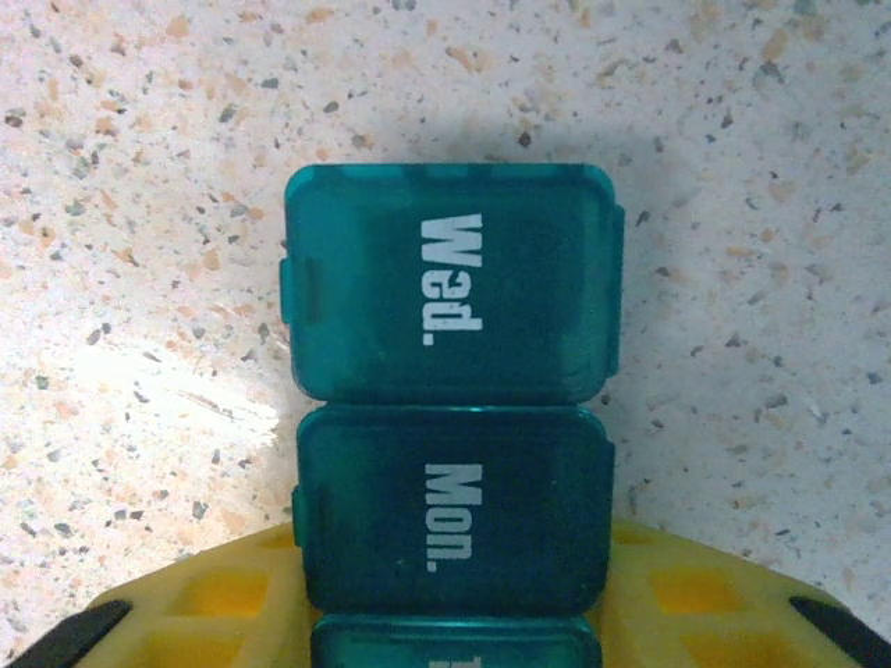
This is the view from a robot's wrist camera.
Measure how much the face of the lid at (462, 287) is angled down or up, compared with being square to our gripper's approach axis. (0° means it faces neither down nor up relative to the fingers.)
Up by 18°.
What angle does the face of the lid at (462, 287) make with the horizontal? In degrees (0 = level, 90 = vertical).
1°.
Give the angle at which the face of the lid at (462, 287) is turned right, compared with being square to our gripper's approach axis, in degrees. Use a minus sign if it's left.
0
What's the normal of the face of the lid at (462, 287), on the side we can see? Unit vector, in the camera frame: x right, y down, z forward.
x=-0.02, y=0.13, z=-0.99
